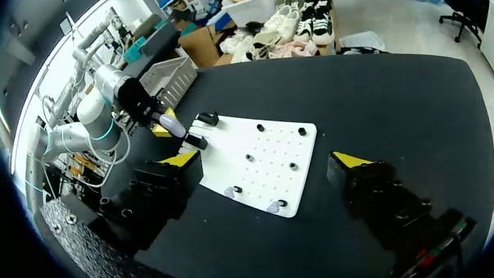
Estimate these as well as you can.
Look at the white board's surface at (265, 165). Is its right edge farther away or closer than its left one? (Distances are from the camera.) Closer
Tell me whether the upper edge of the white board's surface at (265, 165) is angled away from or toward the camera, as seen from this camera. Away
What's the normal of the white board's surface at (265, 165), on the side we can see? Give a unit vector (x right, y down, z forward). [-0.47, -0.42, -0.78]
